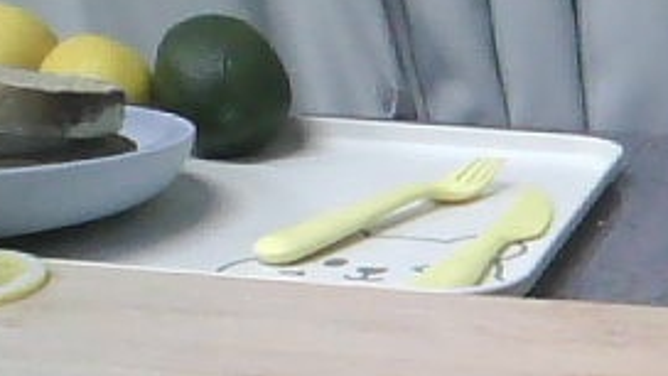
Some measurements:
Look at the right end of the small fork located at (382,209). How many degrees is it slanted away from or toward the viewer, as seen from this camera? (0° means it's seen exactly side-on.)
49° away from the viewer
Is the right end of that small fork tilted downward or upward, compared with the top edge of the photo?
Upward
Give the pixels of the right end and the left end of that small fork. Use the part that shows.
(504,166) and (255,252)
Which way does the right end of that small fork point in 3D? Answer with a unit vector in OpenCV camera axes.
x=0.65, y=-0.22, z=0.73
